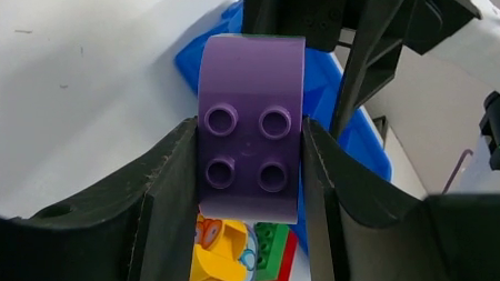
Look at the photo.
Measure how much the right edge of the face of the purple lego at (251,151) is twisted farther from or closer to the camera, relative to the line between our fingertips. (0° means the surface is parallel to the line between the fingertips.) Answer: 4 degrees closer.
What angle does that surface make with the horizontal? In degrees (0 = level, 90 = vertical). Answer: 67 degrees.
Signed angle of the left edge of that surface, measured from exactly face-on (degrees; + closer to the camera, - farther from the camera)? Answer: -6
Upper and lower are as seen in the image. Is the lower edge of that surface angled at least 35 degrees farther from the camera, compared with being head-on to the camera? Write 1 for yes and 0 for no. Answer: 0
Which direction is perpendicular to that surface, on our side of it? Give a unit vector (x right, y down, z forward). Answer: (-0.11, 0.24, -0.97)
